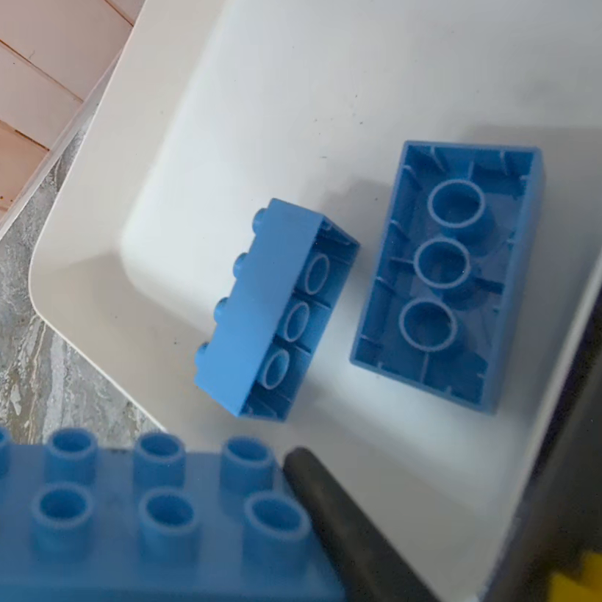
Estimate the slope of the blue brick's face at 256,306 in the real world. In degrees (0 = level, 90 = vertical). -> 1 deg
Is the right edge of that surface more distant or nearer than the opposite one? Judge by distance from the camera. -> Nearer
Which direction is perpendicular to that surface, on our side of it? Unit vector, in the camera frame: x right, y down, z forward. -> [-0.41, -0.18, -0.89]
